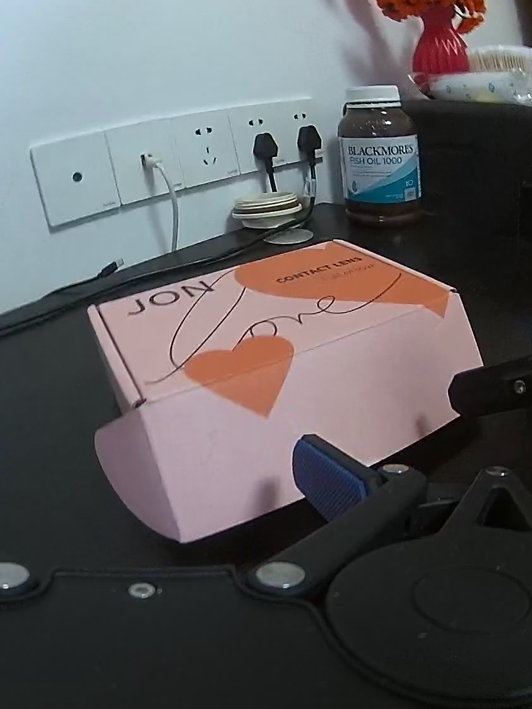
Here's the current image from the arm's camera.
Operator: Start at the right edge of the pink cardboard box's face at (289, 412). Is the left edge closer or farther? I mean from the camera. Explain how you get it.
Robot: Normal (right, down, forward): [0.33, -0.19, -0.93]
Result: closer
